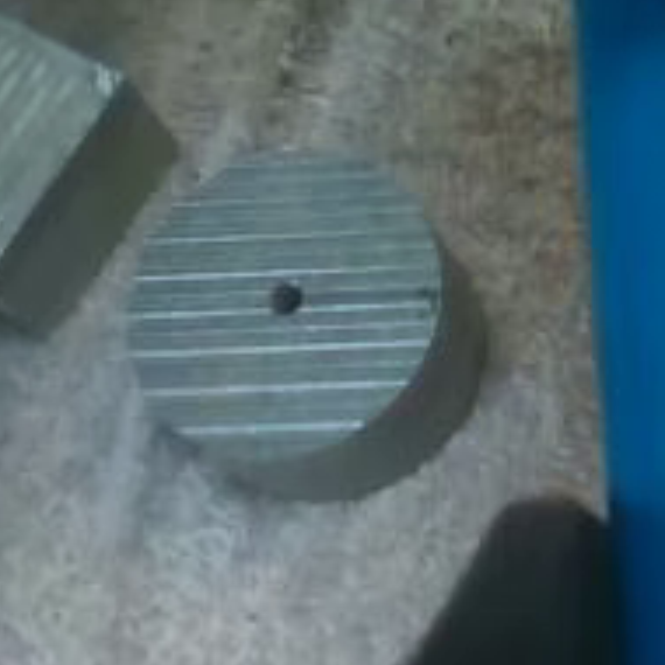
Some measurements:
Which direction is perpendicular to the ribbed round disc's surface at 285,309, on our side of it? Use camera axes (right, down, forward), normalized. [-0.27, -0.31, -0.91]
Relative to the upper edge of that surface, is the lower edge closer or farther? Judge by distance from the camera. closer
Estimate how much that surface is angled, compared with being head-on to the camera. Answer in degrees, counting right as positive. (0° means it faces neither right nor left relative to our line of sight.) -18
